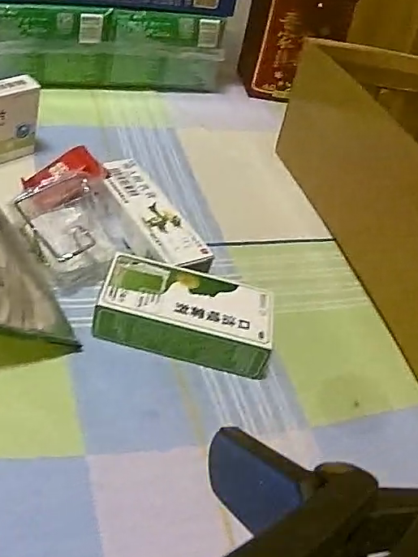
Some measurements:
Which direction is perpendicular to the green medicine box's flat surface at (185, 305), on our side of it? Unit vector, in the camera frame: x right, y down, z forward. (0.24, -0.73, -0.64)
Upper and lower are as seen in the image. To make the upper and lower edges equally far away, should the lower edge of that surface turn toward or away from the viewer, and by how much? turn it 46 deg away from the viewer
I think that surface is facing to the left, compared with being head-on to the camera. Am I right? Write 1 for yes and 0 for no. 0
